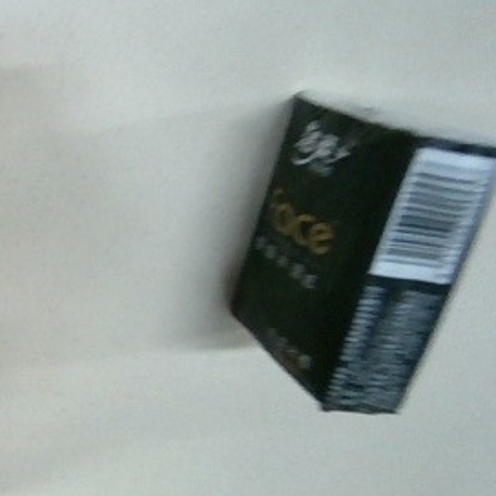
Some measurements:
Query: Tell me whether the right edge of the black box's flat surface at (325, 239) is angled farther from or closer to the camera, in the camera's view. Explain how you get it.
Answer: Normal (right, down, forward): x=-0.82, y=-0.08, z=-0.57
Result: closer
